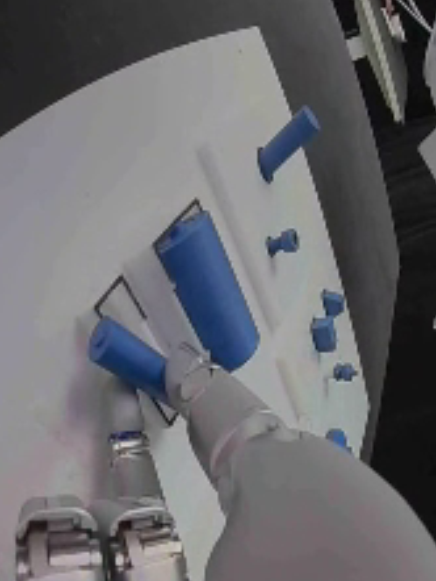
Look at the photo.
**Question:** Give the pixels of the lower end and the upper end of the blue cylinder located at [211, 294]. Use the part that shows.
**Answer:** [243, 363] and [177, 224]

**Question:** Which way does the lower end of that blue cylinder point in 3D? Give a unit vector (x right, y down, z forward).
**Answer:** (0.48, 0.83, 0.28)

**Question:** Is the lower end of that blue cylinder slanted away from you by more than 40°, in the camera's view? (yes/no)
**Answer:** no

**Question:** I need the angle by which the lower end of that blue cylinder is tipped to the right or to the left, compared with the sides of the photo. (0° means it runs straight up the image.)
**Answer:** right by 26°

